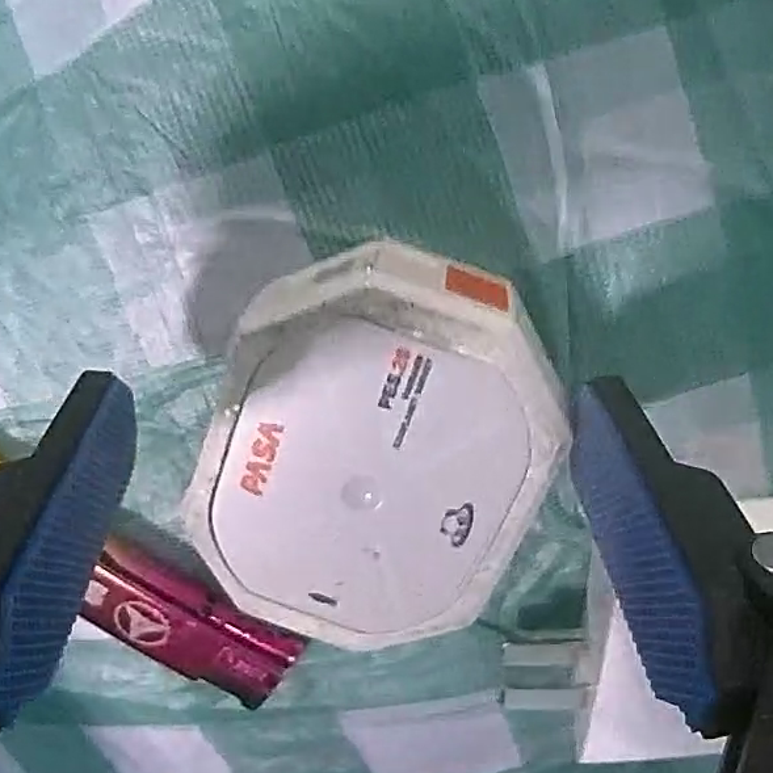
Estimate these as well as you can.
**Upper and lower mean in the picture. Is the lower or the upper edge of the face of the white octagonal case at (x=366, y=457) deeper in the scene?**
lower

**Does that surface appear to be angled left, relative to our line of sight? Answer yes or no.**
yes

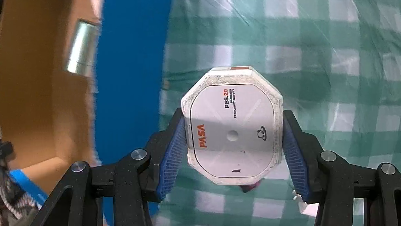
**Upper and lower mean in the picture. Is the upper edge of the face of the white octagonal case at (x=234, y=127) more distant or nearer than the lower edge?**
nearer

